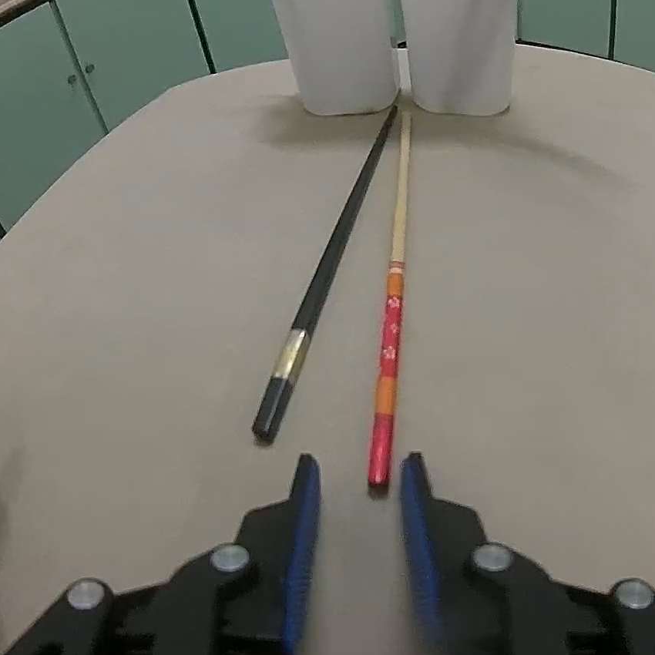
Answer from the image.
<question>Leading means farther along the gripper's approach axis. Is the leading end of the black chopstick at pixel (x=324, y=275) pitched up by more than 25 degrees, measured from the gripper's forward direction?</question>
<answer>Yes</answer>
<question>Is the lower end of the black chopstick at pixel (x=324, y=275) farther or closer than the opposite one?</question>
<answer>Closer</answer>
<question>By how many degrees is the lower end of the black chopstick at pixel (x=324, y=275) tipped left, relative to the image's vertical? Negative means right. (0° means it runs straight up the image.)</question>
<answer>22</answer>
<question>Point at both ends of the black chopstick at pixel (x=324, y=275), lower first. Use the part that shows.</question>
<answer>(x=259, y=444) and (x=394, y=109)</answer>
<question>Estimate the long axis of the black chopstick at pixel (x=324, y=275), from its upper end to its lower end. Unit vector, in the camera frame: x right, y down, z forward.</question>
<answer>(-0.26, 0.75, -0.61)</answer>
